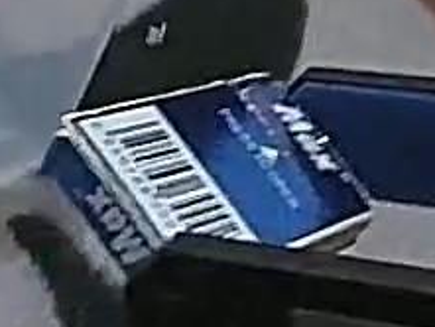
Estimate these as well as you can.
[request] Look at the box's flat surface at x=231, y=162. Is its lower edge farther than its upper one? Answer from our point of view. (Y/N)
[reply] N
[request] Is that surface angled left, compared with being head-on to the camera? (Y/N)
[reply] N
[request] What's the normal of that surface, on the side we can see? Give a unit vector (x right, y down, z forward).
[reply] (0.55, -0.64, -0.54)
